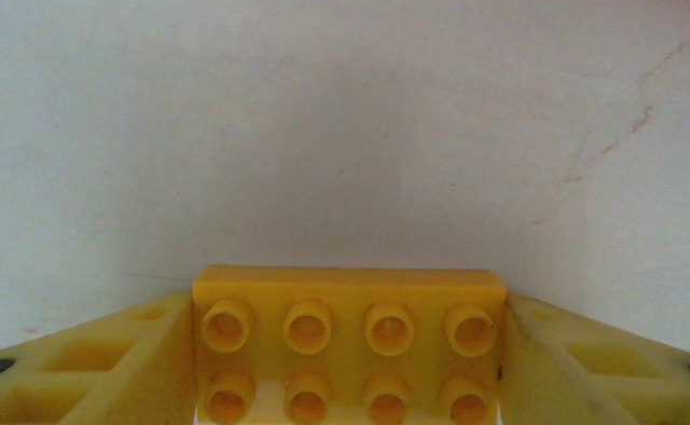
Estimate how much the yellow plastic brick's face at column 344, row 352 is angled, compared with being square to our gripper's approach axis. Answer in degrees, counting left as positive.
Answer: -1
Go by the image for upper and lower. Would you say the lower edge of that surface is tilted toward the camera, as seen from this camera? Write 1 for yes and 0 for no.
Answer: 0
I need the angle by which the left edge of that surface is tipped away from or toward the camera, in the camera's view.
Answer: 0 degrees
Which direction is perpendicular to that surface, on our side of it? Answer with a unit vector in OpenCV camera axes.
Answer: [0.01, 0.18, -0.98]
